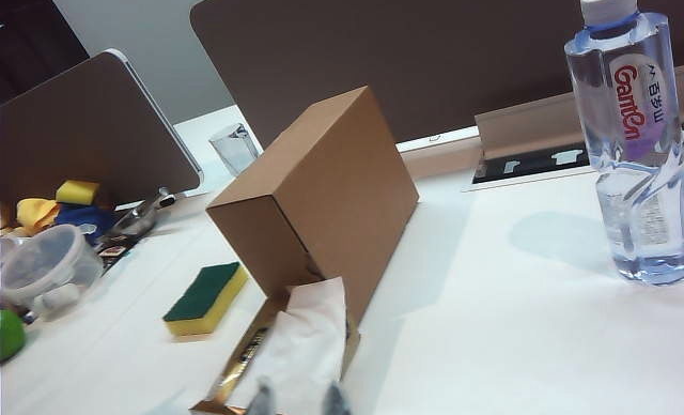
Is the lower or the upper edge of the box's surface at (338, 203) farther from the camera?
Upper
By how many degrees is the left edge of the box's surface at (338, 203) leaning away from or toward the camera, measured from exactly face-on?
Toward by 54°
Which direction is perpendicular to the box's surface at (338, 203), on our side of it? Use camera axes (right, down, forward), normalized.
(0.80, -0.13, -0.58)
